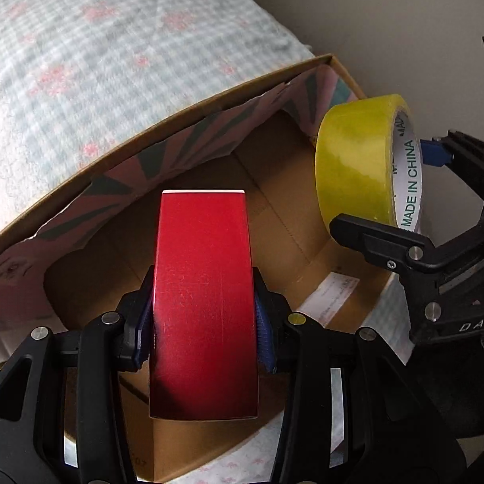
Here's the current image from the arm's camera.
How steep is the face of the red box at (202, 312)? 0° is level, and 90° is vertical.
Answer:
26°
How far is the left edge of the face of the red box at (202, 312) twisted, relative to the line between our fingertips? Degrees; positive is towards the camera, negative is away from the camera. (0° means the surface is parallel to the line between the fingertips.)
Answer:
0
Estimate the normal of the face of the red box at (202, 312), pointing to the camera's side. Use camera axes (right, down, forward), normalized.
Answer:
[0.16, -0.41, -0.90]
